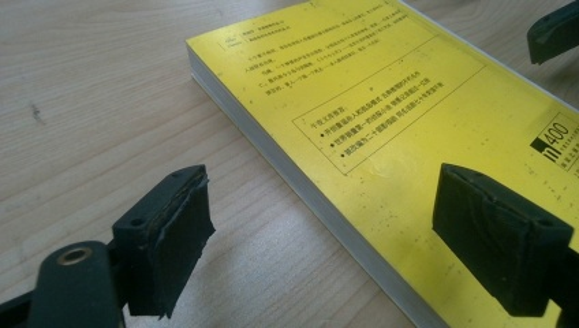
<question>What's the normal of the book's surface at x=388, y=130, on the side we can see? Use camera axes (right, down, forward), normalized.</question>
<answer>(0.10, -0.52, -0.85)</answer>
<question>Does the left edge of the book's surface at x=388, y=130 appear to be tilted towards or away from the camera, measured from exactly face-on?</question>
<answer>towards</answer>
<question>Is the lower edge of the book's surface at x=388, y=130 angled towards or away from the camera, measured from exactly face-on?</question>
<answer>towards</answer>
